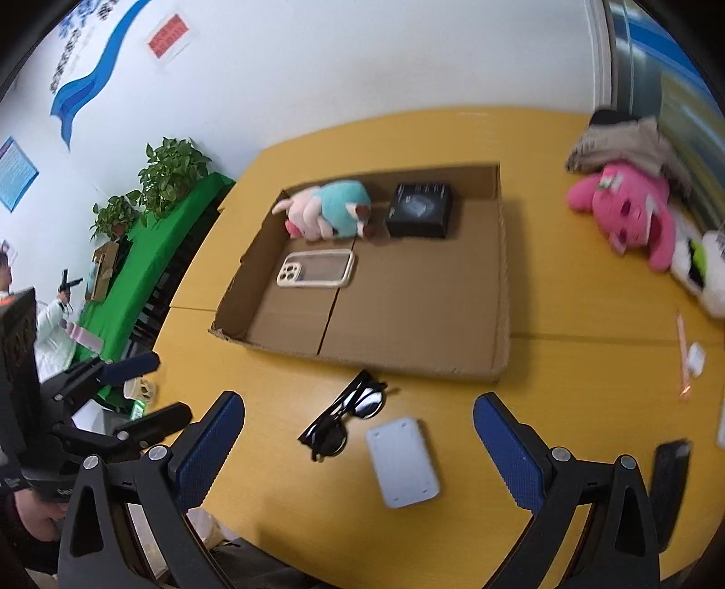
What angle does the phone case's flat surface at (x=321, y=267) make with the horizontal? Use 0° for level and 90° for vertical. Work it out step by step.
Normal (right, down, forward): [-0.32, -0.50, -0.80]
Up: [-0.33, -0.52, -0.79]
Result: 1 degree
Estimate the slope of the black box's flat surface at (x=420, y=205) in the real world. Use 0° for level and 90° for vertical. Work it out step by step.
Normal (right, down, forward): [-0.33, -0.49, -0.80]
Up: [-0.33, -0.52, -0.79]
Result: 2 degrees
